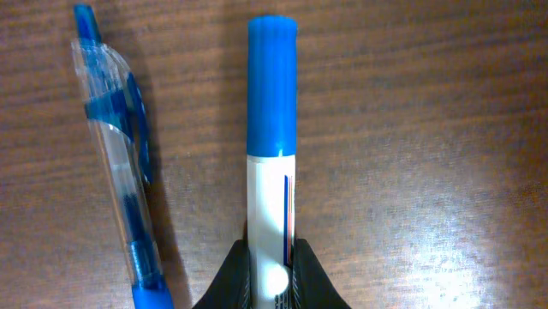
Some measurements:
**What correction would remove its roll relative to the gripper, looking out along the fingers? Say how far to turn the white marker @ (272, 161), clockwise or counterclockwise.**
0°

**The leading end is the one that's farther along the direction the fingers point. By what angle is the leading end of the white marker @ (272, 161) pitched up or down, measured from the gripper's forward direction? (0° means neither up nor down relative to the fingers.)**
Up by 69°

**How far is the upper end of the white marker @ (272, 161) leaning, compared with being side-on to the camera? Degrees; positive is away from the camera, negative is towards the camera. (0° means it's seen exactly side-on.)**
-8

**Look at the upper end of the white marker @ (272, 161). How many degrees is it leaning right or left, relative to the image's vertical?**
Right by 1°

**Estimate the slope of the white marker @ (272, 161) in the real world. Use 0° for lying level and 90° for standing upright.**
4°

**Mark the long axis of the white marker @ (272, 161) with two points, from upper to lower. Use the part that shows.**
(274, 16) and (269, 308)

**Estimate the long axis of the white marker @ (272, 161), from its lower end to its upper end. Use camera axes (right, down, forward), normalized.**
[0.02, -1.00, -0.08]

